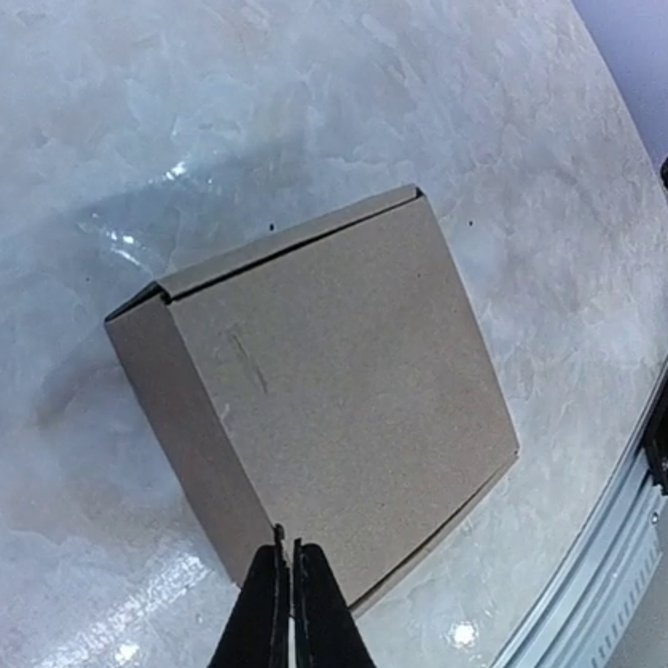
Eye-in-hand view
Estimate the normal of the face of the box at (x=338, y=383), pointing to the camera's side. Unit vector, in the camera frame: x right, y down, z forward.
(0.57, -0.10, -0.82)

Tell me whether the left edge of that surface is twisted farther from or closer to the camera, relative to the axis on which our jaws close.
closer

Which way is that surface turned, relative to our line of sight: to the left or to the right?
right

